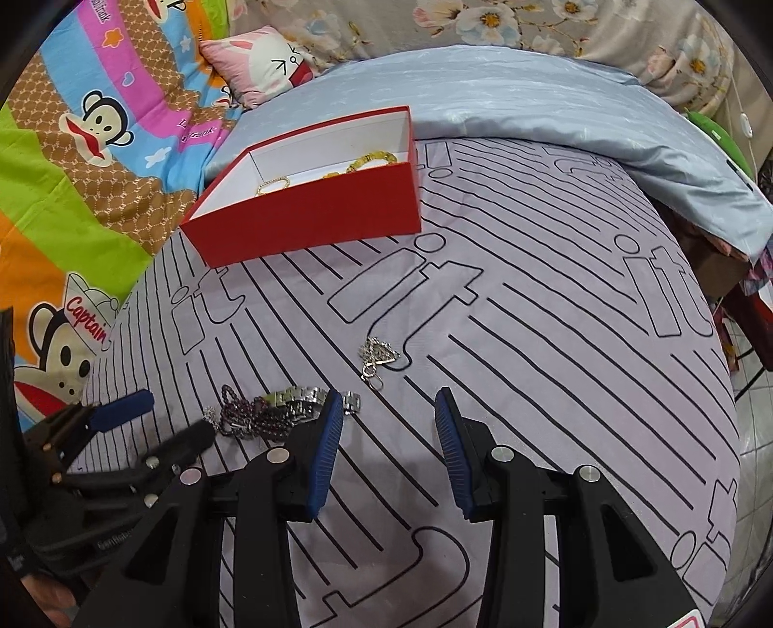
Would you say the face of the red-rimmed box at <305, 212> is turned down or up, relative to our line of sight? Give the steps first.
Normal (right, down, forward): x=-0.04, y=0.83, z=-0.56
Result: Down

